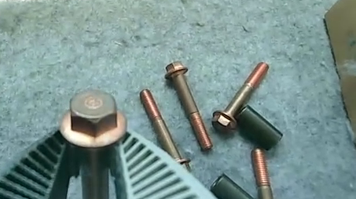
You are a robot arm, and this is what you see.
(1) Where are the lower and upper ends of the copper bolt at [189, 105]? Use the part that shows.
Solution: [208, 149] and [171, 63]
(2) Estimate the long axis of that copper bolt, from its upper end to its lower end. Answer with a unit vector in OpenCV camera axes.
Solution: [0.36, 0.91, -0.21]
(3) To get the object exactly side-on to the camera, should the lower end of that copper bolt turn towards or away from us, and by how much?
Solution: turn it away from us by 11°
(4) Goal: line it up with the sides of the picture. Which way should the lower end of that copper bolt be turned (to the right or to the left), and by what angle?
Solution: turn it to the left by 23°
